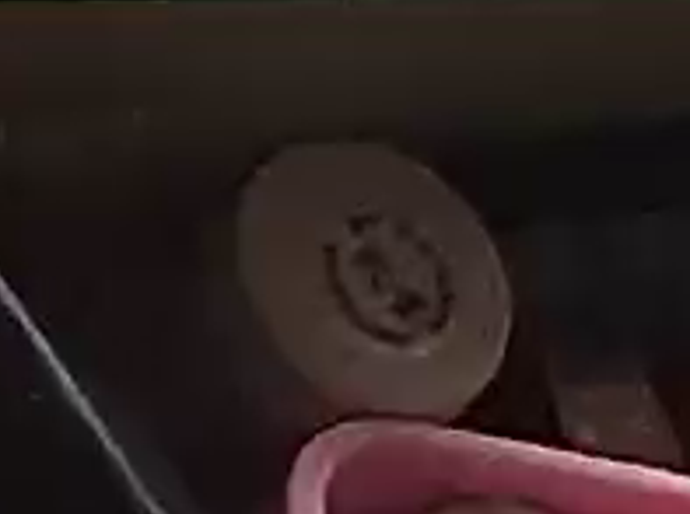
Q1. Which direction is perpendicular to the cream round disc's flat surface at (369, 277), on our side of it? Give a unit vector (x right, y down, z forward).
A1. [0.49, -0.46, -0.74]

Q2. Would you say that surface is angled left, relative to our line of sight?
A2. no

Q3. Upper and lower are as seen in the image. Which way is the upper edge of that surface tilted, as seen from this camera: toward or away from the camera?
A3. away from the camera

